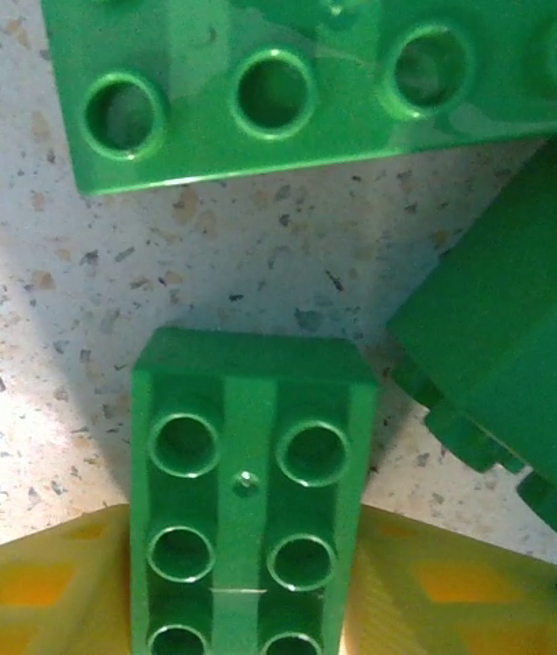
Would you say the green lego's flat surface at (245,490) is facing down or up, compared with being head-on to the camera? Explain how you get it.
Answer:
Normal (right, down, forward): [0.03, 0.27, -0.96]
Result: down
